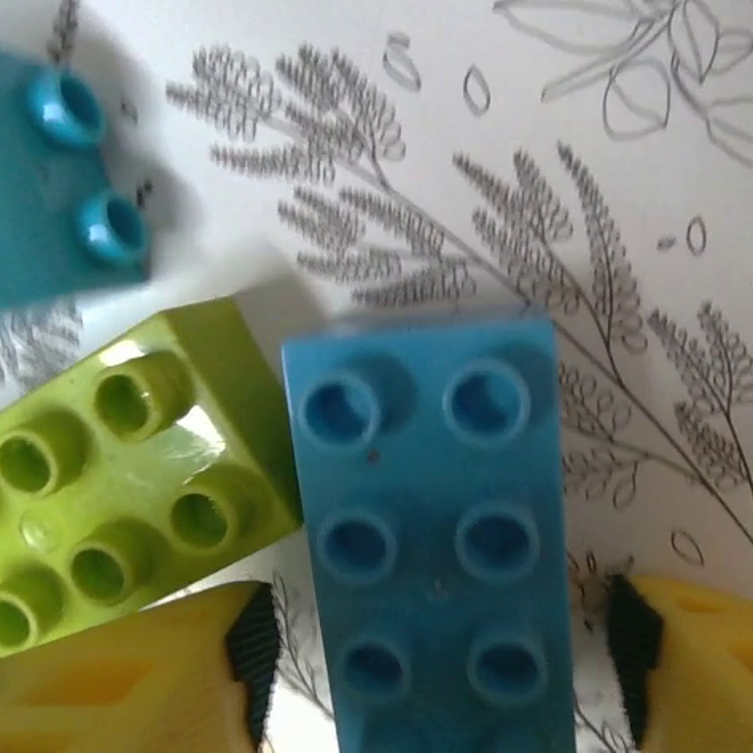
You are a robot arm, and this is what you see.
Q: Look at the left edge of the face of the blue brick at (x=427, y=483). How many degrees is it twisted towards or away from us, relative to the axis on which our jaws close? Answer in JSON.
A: {"direction": "away", "degrees": 4}
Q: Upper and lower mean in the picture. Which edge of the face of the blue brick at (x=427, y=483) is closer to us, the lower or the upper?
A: upper
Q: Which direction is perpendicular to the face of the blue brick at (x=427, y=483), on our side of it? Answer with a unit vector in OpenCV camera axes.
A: (-0.15, 0.22, -0.96)
